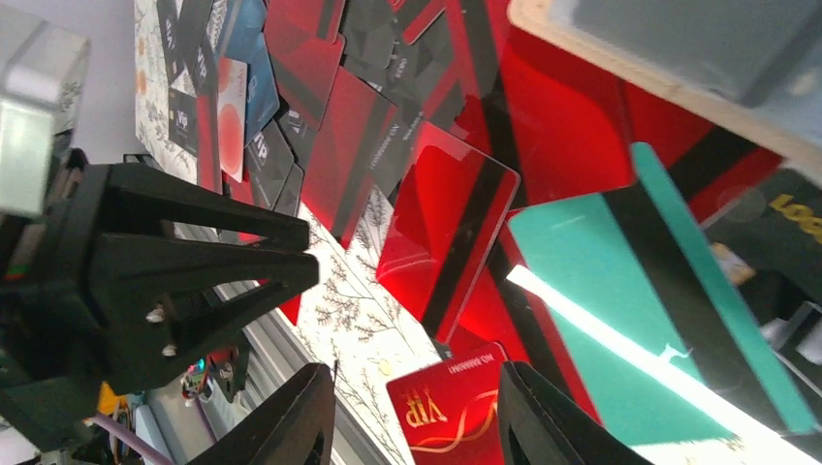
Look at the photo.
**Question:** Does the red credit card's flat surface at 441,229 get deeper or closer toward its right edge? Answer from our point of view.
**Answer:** closer

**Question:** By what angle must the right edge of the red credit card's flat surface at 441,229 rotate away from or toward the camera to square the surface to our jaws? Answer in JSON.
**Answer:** {"turn": "away", "degrees": 43}

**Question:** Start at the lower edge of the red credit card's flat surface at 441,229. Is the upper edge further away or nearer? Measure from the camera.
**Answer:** nearer

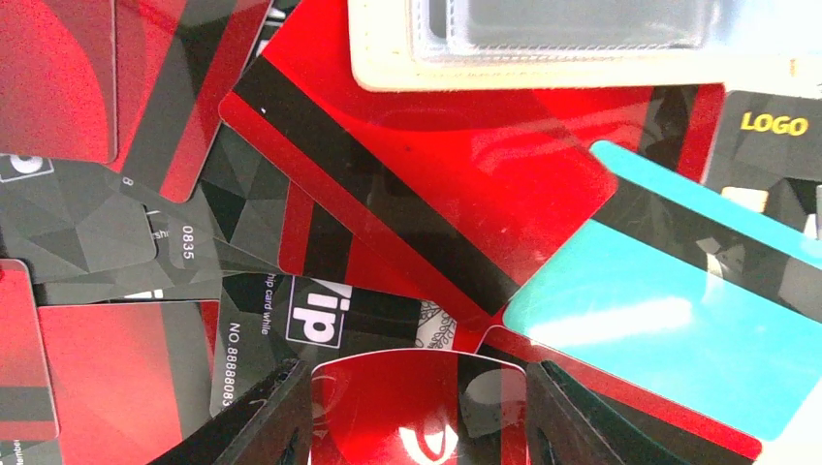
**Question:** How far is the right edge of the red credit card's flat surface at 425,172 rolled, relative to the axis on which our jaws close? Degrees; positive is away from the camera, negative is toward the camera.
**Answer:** 1

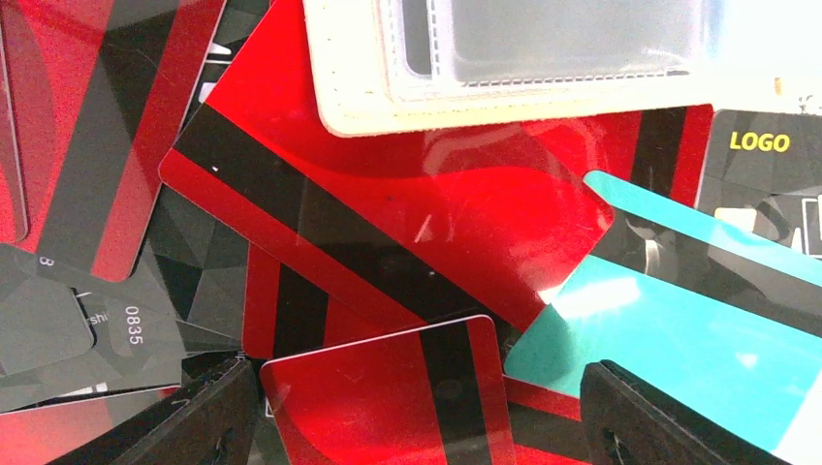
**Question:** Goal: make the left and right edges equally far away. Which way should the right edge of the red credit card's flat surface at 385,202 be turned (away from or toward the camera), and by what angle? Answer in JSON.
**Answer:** {"turn": "toward", "degrees": 4}

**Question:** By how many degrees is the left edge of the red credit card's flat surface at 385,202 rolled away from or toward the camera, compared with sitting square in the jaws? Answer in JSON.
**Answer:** {"direction": "toward", "degrees": 9}

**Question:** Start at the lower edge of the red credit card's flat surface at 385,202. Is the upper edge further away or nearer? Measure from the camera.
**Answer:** nearer

